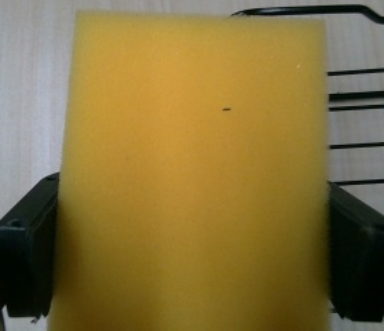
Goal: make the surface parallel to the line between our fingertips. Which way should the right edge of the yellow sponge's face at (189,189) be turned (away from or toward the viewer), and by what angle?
turn it toward the viewer by 1°
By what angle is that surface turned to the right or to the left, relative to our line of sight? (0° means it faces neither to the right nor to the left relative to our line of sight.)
right by 8°
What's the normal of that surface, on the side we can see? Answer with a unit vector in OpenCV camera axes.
(0.15, -0.03, -0.99)
